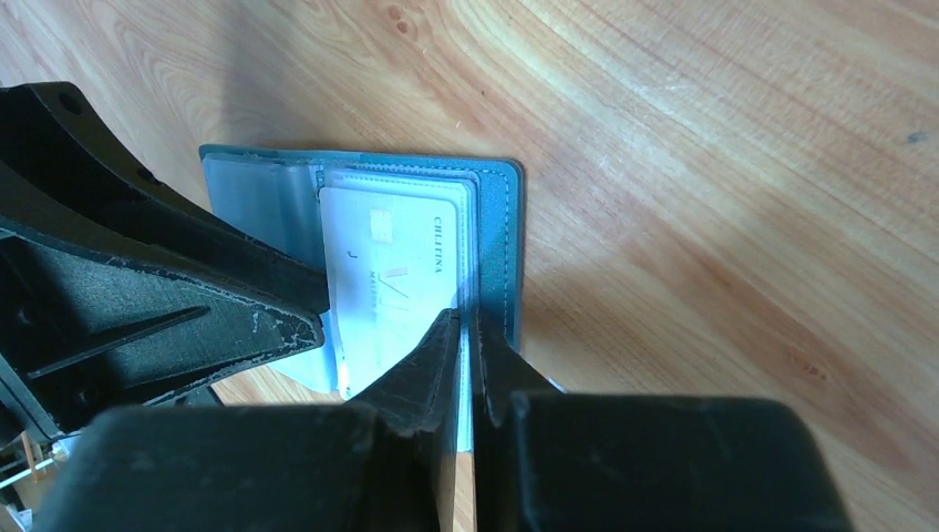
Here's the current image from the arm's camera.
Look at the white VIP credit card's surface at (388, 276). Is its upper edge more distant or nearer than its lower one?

nearer

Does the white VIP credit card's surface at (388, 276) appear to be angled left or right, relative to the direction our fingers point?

left

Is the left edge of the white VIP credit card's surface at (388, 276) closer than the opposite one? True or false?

false

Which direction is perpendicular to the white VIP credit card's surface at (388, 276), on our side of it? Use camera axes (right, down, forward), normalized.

x=-0.54, y=0.27, z=-0.80

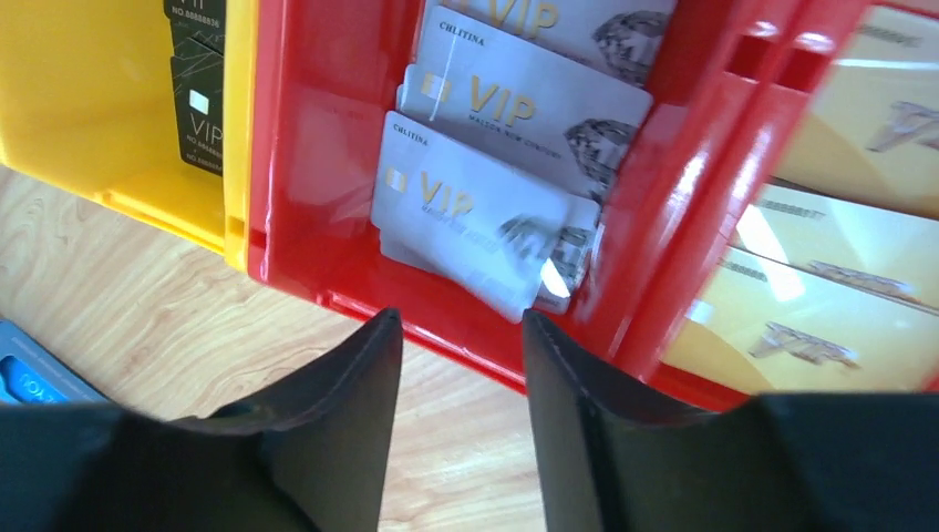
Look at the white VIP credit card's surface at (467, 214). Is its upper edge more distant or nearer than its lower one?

nearer

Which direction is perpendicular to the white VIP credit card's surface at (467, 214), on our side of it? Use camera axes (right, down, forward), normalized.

x=-0.29, y=0.40, z=-0.87

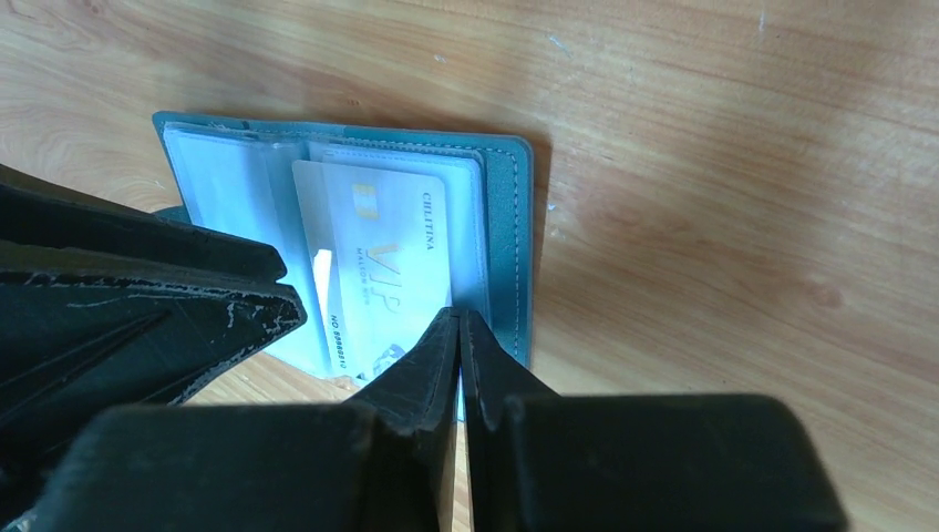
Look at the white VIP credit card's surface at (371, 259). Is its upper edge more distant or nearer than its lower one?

nearer

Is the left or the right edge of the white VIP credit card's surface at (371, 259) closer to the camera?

the right edge

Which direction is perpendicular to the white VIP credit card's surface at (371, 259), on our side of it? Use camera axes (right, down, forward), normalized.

x=-0.47, y=0.40, z=-0.78

